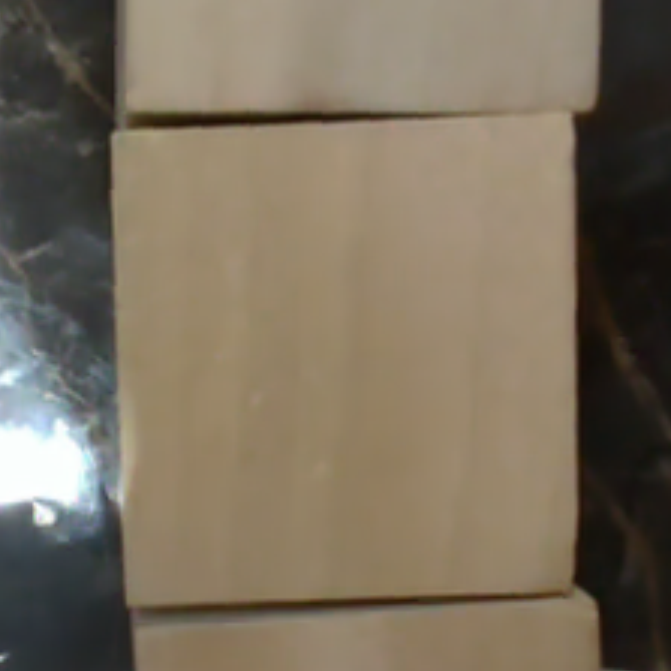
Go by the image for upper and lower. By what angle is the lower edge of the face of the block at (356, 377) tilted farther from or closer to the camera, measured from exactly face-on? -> Farther by 3 degrees
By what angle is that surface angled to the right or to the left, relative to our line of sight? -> Right by 12 degrees
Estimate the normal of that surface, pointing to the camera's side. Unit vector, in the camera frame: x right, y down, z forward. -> [0.20, 0.03, -0.98]
